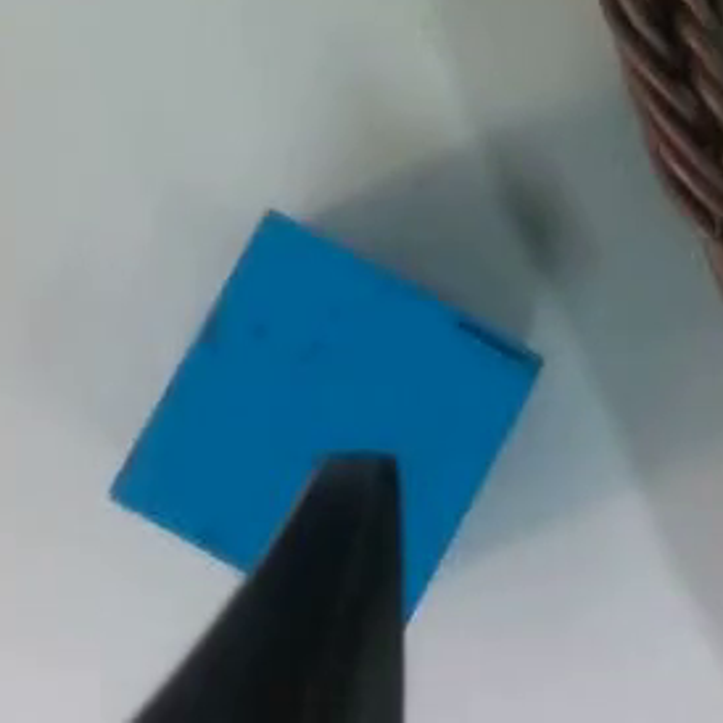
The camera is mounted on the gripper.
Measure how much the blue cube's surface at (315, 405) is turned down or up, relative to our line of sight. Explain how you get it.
Normal (right, down, forward): x=-0.04, y=0.01, z=-1.00
Result: Down by 2 deg

